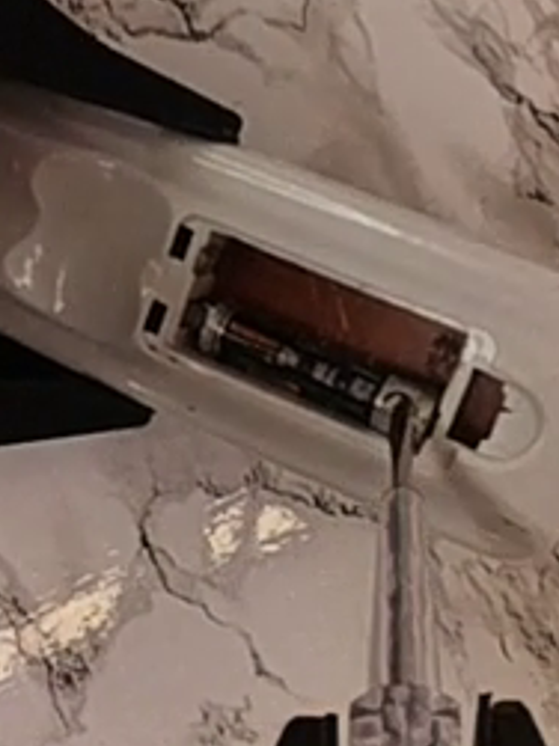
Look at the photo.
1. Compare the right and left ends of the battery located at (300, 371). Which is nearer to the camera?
right
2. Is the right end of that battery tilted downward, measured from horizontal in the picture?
yep
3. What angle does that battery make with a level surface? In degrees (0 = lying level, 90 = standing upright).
17°
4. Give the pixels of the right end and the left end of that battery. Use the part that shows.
(413, 416) and (188, 324)
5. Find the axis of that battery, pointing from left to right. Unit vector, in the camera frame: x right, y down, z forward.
(0.90, 0.37, -0.24)
